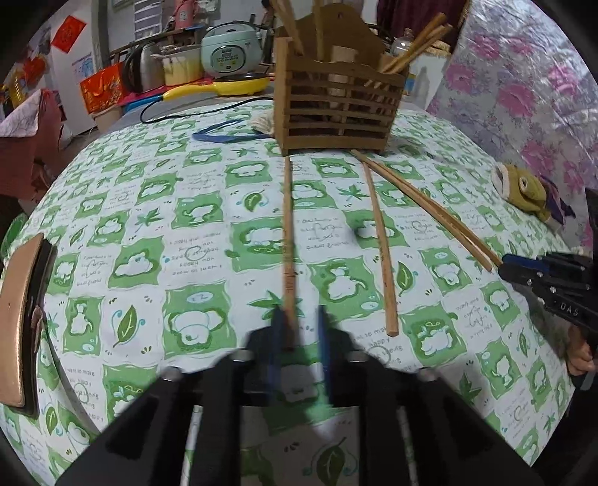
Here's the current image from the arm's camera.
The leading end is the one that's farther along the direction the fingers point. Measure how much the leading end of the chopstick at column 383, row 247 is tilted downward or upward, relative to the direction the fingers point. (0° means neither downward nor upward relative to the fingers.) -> 36° up
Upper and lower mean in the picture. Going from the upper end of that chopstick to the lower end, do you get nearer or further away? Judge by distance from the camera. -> nearer
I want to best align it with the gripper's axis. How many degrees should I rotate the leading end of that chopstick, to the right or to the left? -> turn it 8° left
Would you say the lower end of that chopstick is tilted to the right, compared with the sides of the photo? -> yep
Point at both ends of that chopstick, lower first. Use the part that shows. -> column 393, row 336 and column 365, row 160
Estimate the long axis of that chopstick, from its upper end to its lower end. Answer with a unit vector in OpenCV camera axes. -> x=-0.11, y=0.75, z=-0.66
